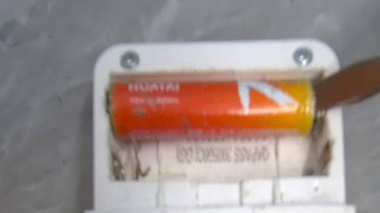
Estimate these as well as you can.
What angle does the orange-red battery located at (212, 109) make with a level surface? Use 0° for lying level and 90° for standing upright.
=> 12 degrees
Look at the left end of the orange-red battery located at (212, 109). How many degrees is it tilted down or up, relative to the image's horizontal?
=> 0 degrees
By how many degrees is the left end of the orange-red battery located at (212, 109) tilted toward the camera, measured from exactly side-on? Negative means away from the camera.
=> -1
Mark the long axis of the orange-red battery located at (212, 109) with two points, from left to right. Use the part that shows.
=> (108, 110) and (314, 109)
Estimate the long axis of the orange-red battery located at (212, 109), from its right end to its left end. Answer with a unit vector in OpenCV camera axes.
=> x=-1.00, y=0.03, z=0.06
